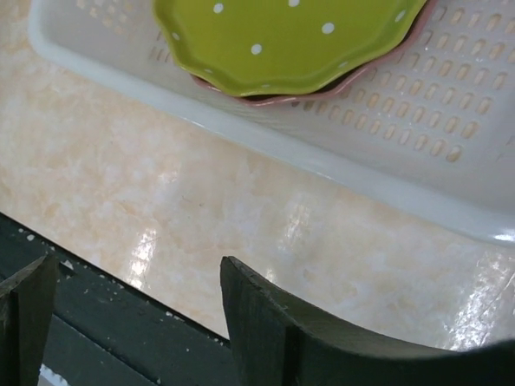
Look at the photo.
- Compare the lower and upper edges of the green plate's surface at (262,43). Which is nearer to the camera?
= Lower.
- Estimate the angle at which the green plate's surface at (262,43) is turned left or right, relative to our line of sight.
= Left by 11 degrees.
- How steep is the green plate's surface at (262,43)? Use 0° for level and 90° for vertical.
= 5 degrees.
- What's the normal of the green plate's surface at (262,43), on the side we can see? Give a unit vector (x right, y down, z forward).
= x=-0.16, y=-0.10, z=-0.98
